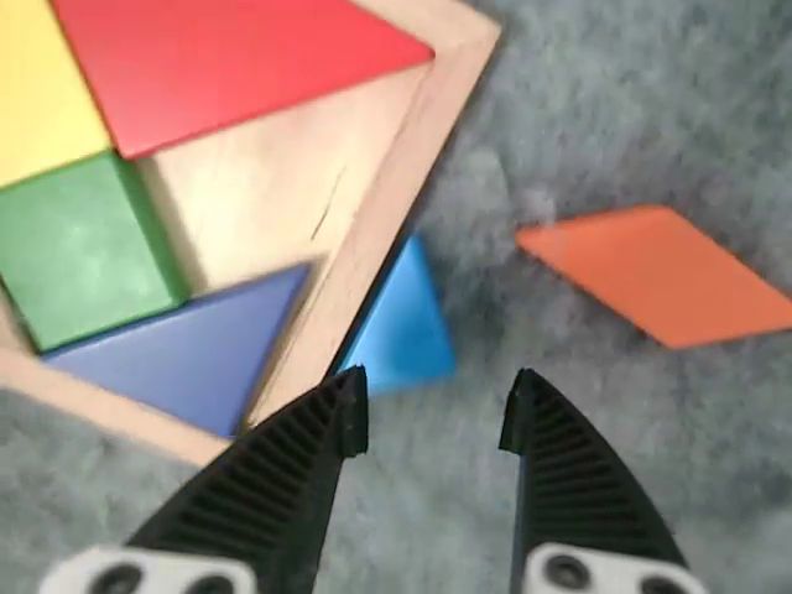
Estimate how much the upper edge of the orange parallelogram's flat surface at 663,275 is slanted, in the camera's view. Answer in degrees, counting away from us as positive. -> -17
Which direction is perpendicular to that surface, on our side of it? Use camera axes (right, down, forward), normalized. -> x=-0.02, y=0.31, z=-0.95
